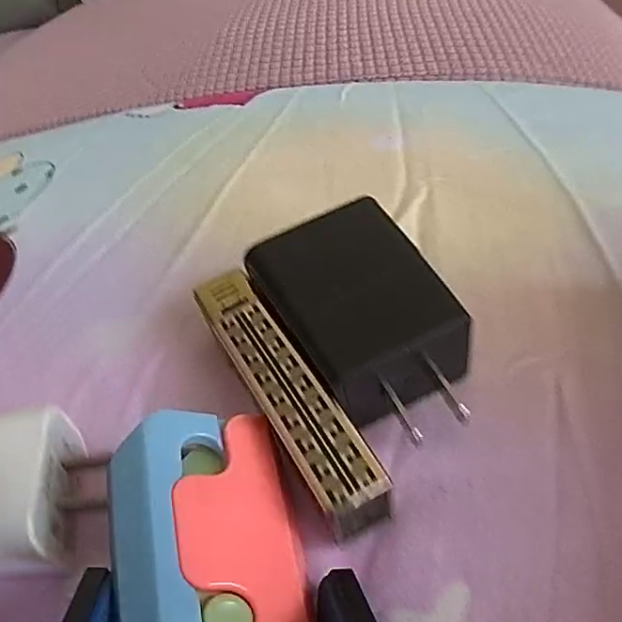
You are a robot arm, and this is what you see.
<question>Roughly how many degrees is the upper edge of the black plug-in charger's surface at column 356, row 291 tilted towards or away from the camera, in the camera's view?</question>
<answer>away by 39°</answer>
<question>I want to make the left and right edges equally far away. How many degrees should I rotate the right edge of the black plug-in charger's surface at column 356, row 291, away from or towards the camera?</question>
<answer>turn it away from the camera by 6°</answer>
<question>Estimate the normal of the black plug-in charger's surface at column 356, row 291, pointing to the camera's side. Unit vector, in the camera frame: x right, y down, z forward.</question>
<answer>[-0.14, -0.60, -0.79]</answer>
